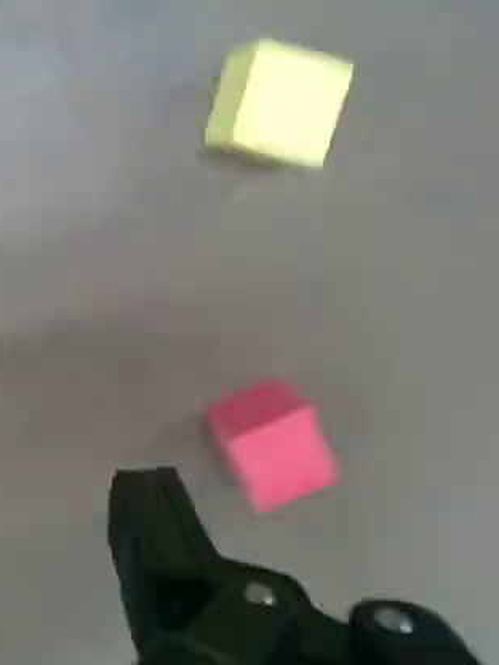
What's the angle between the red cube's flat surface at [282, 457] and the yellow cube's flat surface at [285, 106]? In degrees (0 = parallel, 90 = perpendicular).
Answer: 3°
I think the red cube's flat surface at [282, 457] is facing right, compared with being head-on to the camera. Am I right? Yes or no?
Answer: Yes
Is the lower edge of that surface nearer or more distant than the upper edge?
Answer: More distant
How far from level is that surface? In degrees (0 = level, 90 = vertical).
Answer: 1°
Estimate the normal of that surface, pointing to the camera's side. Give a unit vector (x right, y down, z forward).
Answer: [0.36, 0.25, -0.90]
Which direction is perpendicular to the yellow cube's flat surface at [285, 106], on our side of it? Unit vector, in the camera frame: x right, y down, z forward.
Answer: [0.34, 0.30, -0.89]
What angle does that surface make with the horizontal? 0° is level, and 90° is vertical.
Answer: 2°
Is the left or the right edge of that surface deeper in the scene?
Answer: Right
